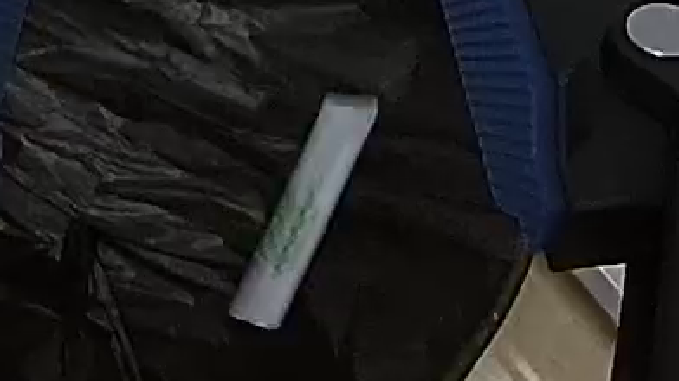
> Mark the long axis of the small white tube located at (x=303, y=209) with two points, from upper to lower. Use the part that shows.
(x=356, y=90) and (x=248, y=325)
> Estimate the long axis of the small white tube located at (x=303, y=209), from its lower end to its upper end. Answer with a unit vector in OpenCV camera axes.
[0.38, -0.93, -0.02]
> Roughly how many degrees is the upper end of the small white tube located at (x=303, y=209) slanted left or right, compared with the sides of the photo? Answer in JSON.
{"direction": "right", "degrees": 25}
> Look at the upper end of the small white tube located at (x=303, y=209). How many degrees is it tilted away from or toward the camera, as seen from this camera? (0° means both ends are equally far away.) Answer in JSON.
{"direction": "toward", "degrees": 3}
